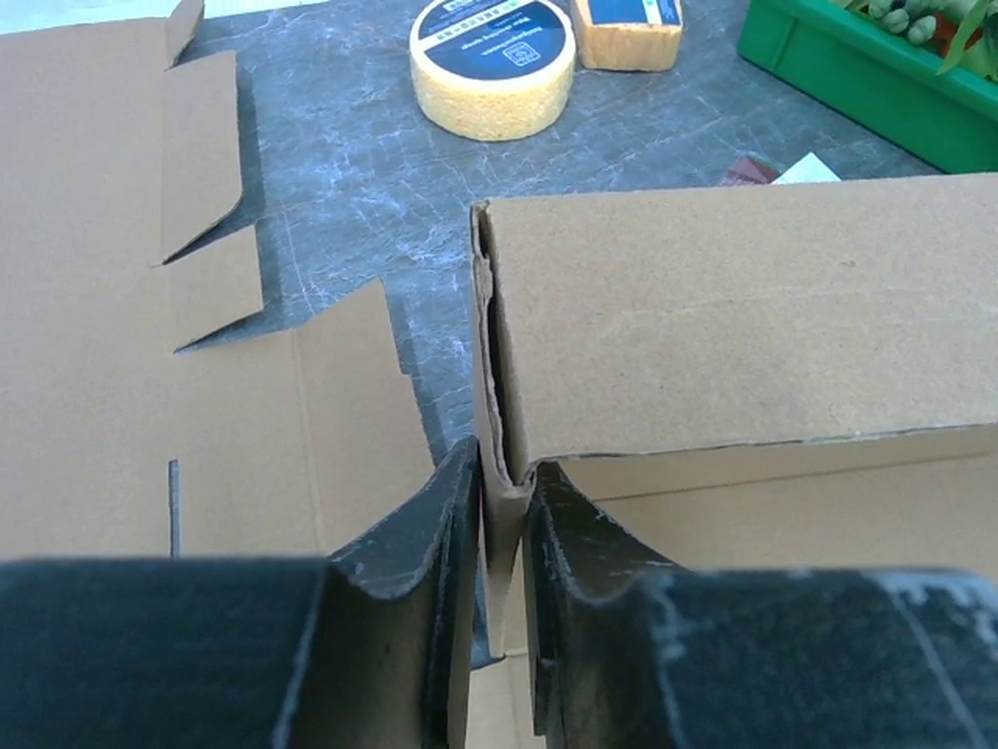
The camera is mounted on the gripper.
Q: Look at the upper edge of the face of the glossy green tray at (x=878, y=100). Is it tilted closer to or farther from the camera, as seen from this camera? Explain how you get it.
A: Normal (right, down, forward): [-0.70, 0.70, -0.17]
Result: closer
